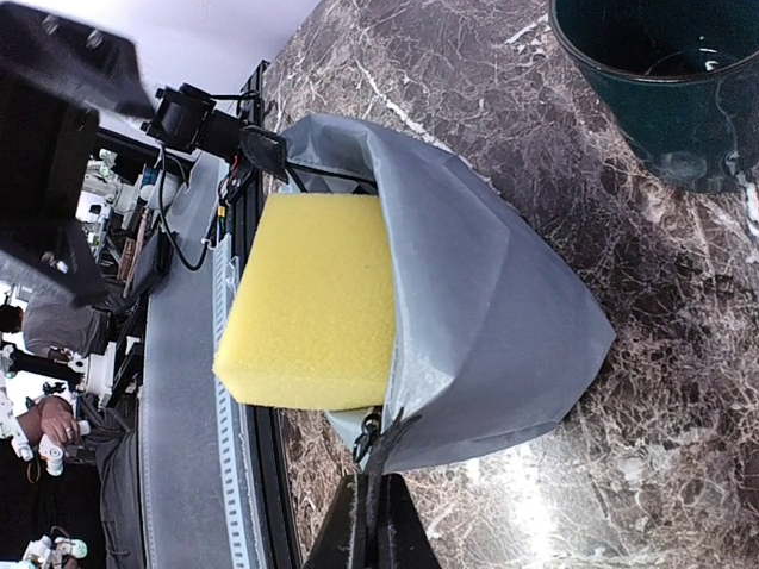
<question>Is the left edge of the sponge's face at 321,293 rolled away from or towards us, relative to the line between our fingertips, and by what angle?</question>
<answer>1 degree away</answer>
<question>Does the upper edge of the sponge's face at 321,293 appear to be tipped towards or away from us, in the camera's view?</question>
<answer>Away</answer>
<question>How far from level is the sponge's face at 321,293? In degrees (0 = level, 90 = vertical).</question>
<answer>47 degrees</answer>
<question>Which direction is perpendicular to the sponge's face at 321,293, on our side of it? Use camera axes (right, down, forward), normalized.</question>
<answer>[0.00, -0.59, -0.81]</answer>
